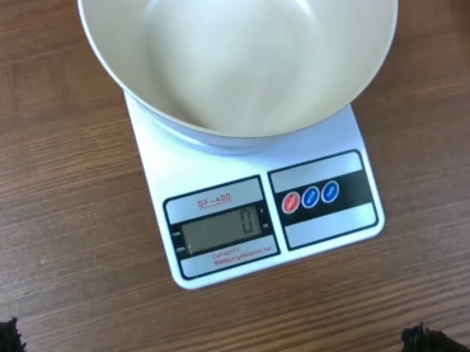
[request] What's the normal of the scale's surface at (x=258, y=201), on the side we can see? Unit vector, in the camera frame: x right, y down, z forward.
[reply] [0.12, -0.13, -0.98]
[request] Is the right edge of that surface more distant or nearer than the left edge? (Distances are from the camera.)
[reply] more distant
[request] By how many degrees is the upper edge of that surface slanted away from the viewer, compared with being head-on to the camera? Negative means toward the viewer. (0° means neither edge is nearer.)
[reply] 4
